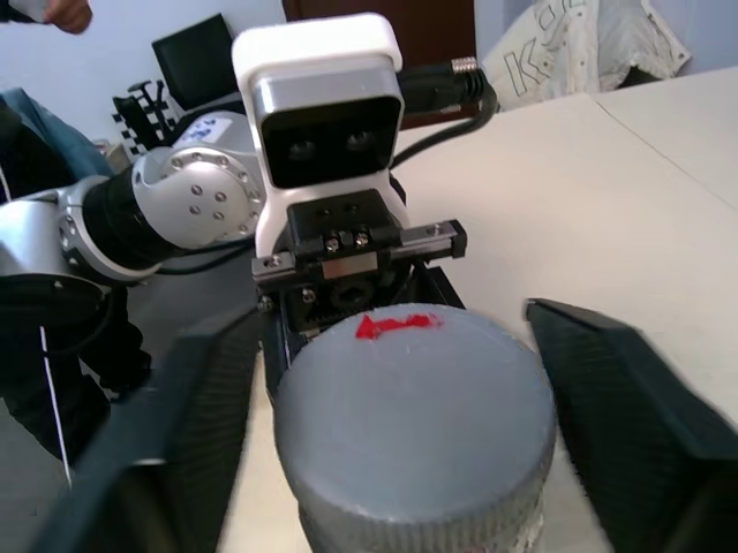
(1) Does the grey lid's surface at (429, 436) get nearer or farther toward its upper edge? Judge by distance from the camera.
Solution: farther
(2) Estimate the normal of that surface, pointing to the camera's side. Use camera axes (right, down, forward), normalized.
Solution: (-0.11, -0.77, -0.63)
